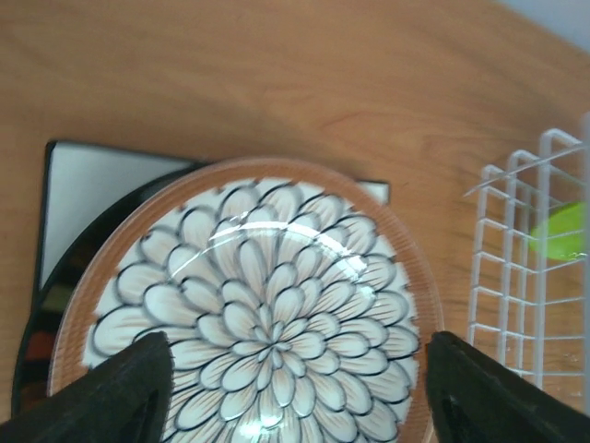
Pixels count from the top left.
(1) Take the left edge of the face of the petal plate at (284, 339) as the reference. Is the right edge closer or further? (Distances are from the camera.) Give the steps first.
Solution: Normal (right, down, forward): (0.41, -0.12, -0.90)
Result: further
